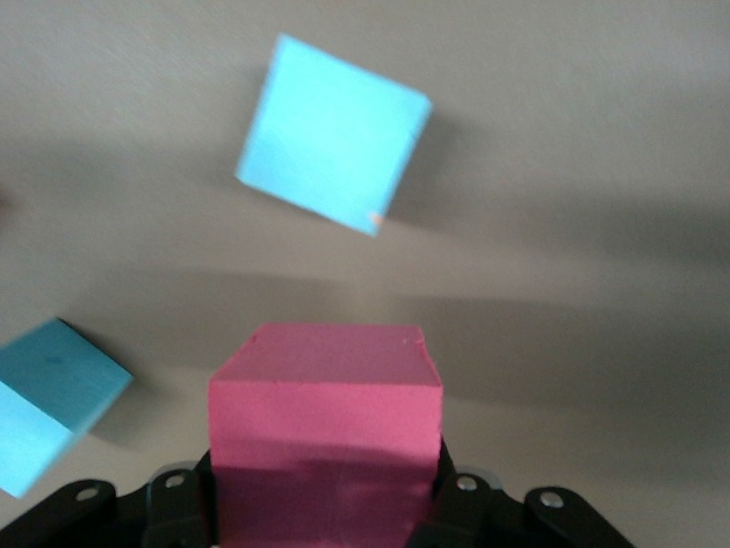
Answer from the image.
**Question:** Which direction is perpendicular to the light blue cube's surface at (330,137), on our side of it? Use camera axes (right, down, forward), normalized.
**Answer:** (-0.04, 0.28, -0.96)

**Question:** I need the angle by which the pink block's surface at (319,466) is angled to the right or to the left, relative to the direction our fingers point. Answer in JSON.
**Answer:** {"direction": "none", "degrees": 0}

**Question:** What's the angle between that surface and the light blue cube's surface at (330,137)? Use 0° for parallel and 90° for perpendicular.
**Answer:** 10 degrees

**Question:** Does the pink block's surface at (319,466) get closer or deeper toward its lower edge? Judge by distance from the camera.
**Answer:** deeper

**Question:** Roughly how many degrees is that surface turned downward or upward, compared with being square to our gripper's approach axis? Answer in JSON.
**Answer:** {"direction": "down", "degrees": 3}

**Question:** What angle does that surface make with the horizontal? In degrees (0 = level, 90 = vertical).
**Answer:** 10 degrees

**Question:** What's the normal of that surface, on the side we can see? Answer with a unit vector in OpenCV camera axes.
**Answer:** (0.01, 0.12, -0.99)

